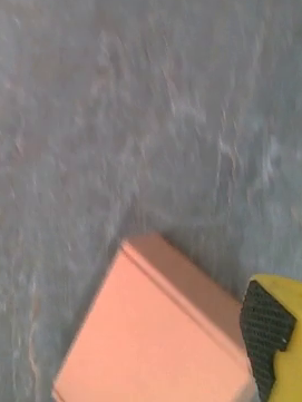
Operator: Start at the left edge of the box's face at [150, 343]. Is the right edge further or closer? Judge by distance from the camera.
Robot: closer
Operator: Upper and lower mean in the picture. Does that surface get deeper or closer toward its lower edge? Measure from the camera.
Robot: deeper
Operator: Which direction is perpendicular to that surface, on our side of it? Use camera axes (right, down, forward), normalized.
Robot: [-0.57, 0.14, -0.81]
